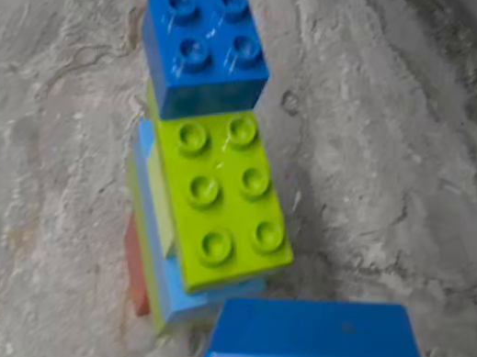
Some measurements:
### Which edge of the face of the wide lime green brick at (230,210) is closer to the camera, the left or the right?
The left edge

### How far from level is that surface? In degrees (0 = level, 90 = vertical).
3°

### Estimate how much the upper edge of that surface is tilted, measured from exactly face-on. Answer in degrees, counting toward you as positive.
-19

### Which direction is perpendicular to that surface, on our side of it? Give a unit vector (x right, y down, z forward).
(0.21, -0.36, -0.91)

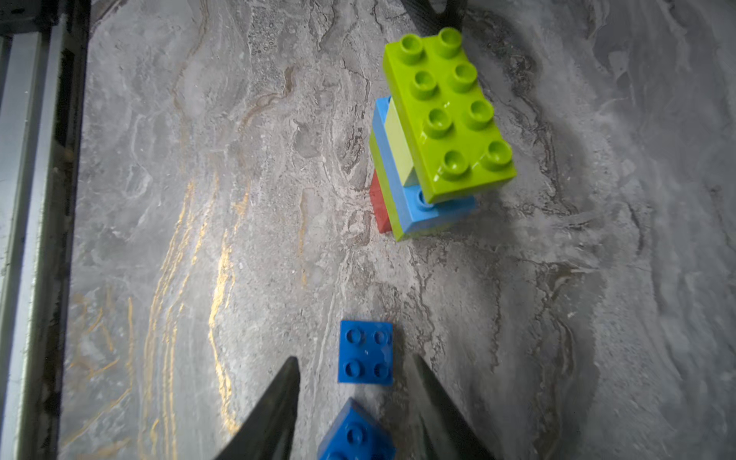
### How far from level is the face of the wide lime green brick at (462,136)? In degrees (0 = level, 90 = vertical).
3°

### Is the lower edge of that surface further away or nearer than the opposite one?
Nearer

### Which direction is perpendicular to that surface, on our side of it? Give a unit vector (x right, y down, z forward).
(0.05, -0.25, -0.97)

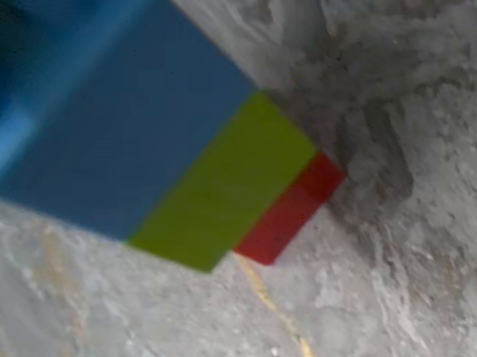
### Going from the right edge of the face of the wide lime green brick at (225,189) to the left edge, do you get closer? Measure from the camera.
Yes

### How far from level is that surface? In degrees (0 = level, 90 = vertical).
88°

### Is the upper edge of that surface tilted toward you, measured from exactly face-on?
Yes

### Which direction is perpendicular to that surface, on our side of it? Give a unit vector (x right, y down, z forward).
(0.57, 0.55, -0.61)

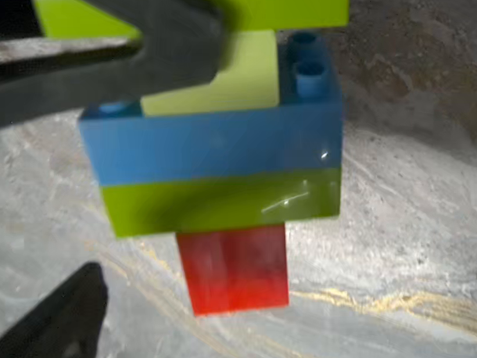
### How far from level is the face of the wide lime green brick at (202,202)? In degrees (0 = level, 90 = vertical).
31°

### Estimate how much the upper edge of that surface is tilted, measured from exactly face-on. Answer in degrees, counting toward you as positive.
45

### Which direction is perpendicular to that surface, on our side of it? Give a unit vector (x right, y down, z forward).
(0.01, 0.67, -0.74)

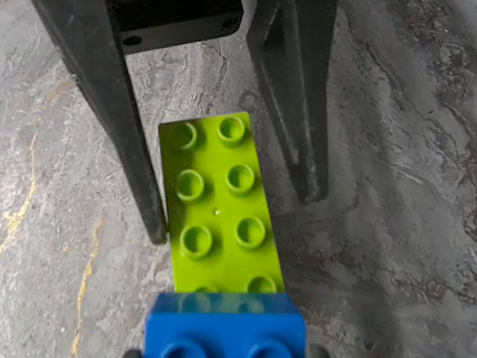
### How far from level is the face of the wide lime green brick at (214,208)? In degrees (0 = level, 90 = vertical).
2°

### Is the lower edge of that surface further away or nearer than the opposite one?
Nearer

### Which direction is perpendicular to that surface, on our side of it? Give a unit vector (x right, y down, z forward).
(0.02, -0.32, -0.95)

